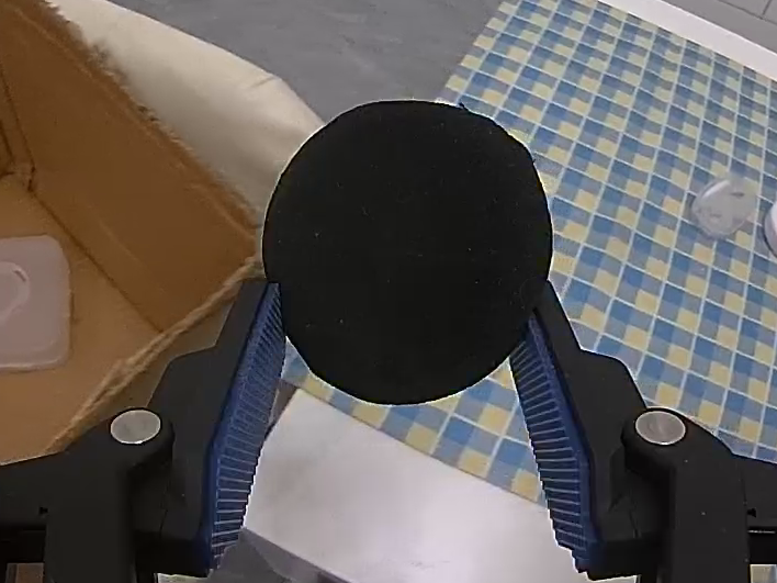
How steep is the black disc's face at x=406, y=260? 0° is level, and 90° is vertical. 41 degrees
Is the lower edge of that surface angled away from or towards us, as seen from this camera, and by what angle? away from us by 8 degrees
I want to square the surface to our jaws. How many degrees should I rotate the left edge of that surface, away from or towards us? turn it towards us by 8 degrees
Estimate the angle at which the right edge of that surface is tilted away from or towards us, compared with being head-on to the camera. towards us by 6 degrees
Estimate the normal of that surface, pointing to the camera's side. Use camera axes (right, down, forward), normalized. [-0.13, 0.18, -0.97]
